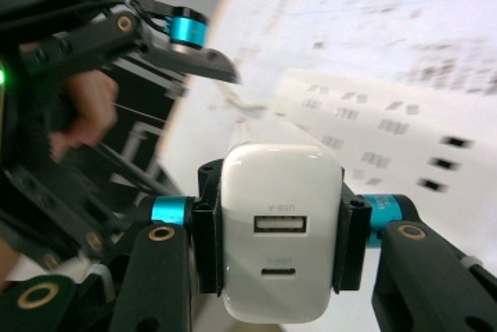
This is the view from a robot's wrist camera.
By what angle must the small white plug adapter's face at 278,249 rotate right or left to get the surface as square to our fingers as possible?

Turn it 3 degrees right

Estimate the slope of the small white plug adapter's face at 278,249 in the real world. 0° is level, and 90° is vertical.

58 degrees

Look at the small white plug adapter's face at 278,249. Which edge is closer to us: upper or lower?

The upper edge

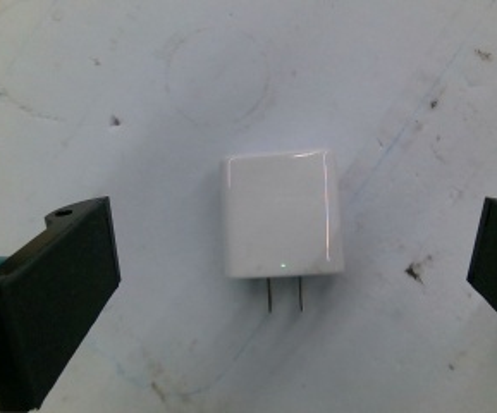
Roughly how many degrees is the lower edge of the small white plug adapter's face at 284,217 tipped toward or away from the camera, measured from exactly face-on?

3 degrees toward the camera

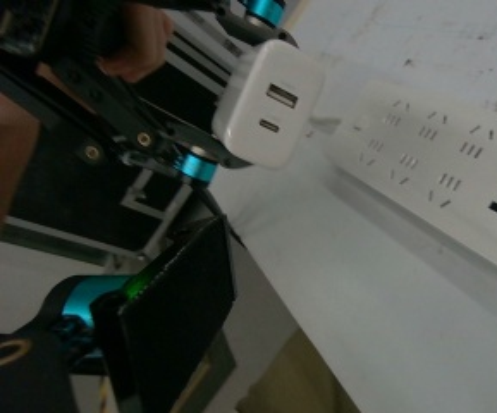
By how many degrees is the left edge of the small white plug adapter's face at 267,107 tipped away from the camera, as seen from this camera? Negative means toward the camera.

-6

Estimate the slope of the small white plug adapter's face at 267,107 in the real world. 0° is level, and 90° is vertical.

72 degrees

